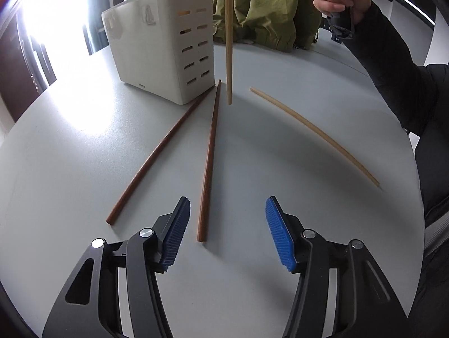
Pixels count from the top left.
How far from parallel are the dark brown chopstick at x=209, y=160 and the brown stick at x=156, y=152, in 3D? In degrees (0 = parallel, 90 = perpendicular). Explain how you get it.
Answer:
Ends: lower x=202, y=241; upper x=220, y=79
Axis, upper to lower (right, down, forward): (-0.04, 0.84, -0.55)
Other ends: upper x=212, y=86; lower x=109, y=224
Other axis, lower to upper: (0.37, -0.78, 0.51)
Result: 20 deg
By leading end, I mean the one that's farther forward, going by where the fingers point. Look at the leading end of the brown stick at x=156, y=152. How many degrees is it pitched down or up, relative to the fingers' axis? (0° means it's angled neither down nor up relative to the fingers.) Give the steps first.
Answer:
Ends: upper x=212, y=86; lower x=109, y=224
Axis, lower to upper (right, down, forward): (0.37, -0.78, 0.51)
Fingers: (0.00, -0.32, 0.95)
Result: 38 deg up
